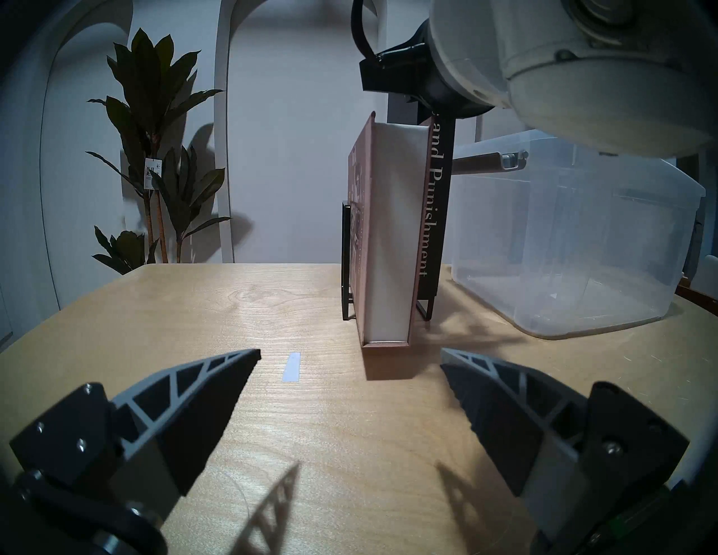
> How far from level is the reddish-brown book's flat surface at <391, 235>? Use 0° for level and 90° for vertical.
89 deg
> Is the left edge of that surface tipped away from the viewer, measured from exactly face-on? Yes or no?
No
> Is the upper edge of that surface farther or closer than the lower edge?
Closer
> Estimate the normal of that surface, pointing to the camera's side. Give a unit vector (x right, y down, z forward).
(0.08, 0.31, -0.95)
